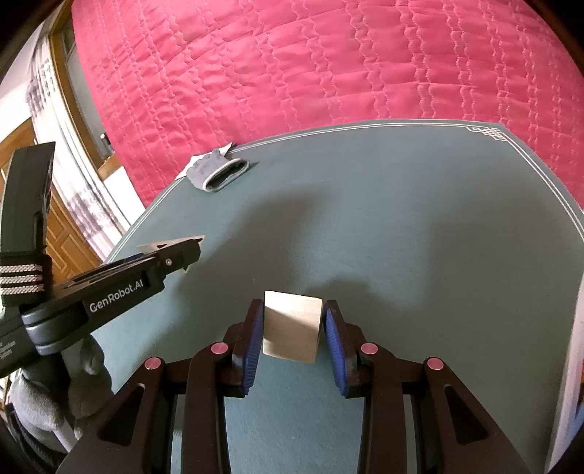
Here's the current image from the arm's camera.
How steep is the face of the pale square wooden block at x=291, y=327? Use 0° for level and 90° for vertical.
47 degrees

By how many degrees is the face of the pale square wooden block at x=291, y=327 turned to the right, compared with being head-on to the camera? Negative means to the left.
-16

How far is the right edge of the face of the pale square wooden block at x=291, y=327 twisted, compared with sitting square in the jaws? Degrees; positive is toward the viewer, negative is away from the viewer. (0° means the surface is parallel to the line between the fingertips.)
14

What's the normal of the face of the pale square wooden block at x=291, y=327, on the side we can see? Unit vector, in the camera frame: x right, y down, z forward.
(-0.24, 0.03, -0.97)

